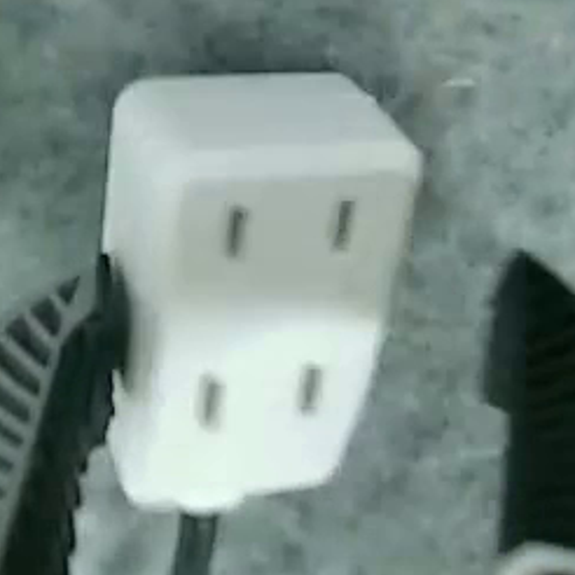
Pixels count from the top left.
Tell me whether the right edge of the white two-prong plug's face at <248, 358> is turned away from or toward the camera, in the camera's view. away
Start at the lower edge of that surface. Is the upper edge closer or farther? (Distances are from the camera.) closer
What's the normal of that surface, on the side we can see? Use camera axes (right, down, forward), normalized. [0.27, 0.55, -0.79]
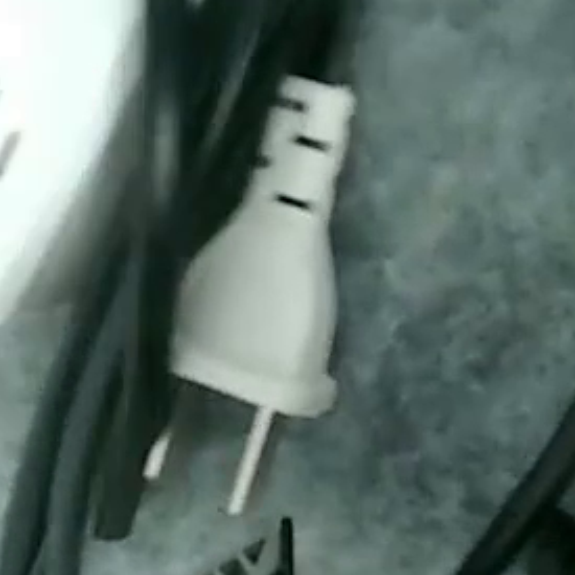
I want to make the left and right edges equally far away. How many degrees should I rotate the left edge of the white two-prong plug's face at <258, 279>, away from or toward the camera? turn it 16° toward the camera
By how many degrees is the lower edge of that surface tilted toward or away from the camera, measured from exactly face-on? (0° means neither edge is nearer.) 1° away
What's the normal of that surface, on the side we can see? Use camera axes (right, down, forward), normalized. [-0.25, 0.03, -0.97]
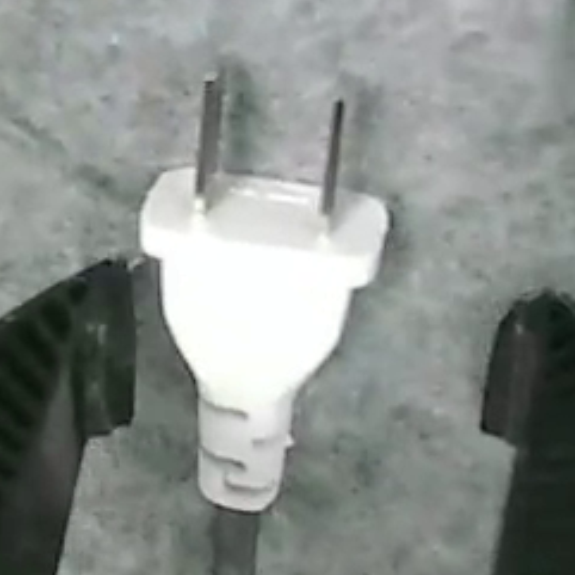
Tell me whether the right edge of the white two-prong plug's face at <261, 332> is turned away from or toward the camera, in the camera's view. toward
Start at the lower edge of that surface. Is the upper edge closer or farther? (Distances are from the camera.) closer
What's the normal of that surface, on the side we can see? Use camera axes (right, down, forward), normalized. [-0.12, 0.58, -0.80]
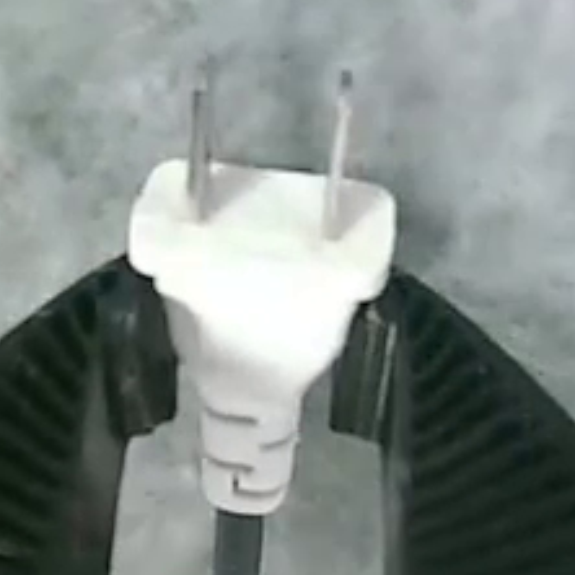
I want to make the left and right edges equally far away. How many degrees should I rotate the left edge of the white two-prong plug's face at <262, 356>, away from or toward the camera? turn it 9° toward the camera
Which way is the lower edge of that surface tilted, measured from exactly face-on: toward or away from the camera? away
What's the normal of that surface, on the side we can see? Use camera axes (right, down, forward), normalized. [-0.10, 0.61, -0.79]
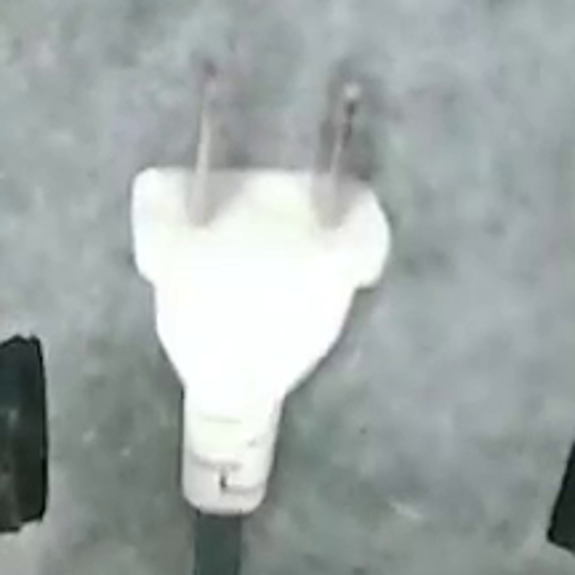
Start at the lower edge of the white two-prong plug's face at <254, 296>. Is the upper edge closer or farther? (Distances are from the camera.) closer
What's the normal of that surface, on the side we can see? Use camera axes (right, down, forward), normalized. [0.07, 0.42, -0.91]
